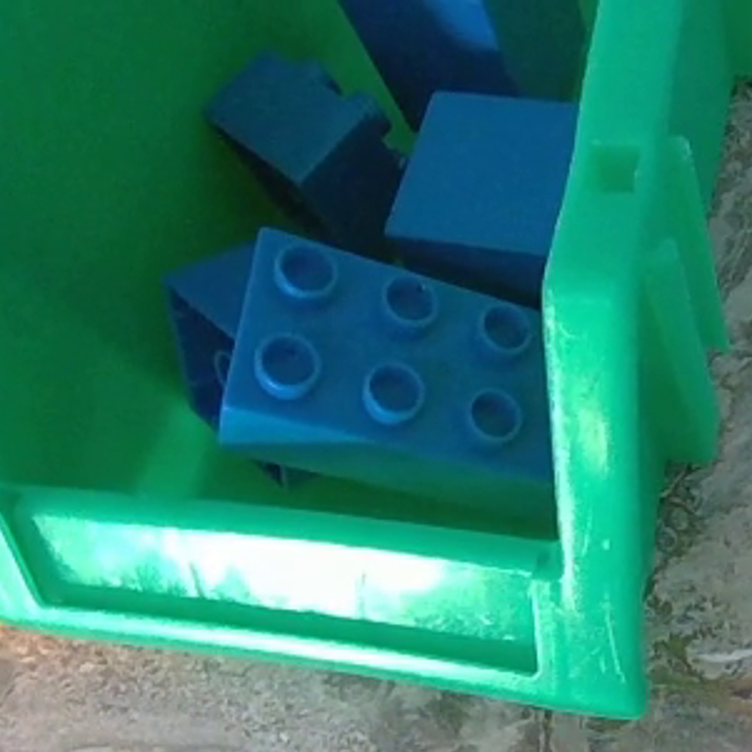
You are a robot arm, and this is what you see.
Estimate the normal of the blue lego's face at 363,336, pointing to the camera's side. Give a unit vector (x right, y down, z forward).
x=0.08, y=-0.38, z=-0.92
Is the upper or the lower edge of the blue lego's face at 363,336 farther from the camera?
upper
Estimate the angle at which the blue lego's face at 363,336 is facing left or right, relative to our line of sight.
right by 5 deg
